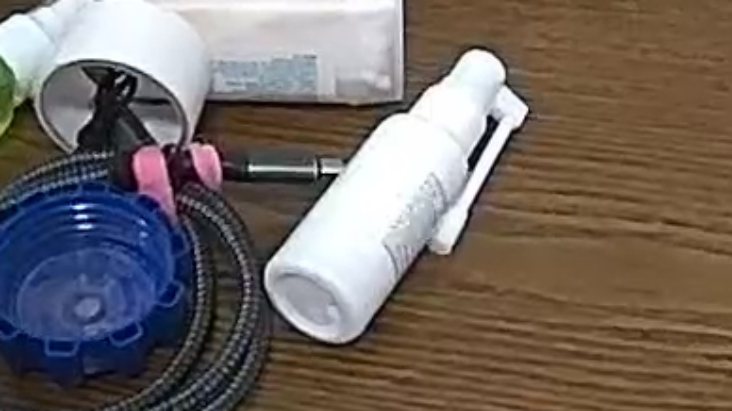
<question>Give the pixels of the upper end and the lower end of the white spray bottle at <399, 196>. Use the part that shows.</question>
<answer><504, 62> and <292, 329></answer>
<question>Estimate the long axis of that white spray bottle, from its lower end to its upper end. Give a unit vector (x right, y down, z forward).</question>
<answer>x=0.49, y=-0.60, z=0.63</answer>
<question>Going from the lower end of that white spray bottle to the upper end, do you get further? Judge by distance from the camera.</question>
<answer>Yes.</answer>
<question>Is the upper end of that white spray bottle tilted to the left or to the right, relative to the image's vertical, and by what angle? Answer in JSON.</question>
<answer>{"direction": "right", "degrees": 38}</answer>
